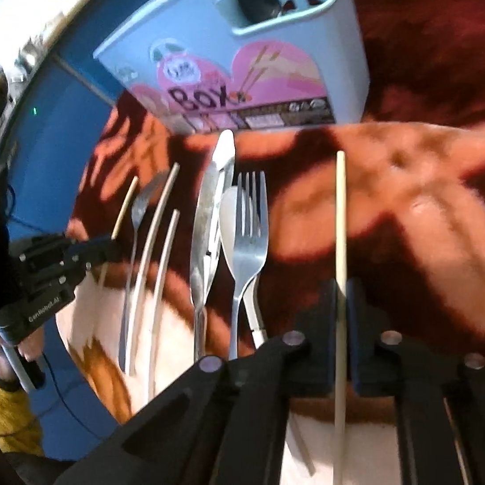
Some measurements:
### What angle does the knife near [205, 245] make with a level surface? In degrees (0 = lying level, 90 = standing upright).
1°.

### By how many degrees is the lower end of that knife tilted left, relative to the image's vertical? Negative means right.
7

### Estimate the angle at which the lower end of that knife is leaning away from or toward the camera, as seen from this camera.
Toward by 9°.

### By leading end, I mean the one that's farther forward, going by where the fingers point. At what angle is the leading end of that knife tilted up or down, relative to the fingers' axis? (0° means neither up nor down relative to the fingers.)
Up by 59°.

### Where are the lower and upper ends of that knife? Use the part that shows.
[199, 362] and [227, 129]

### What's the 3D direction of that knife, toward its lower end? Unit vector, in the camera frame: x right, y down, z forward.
x=-0.11, y=0.98, z=-0.16

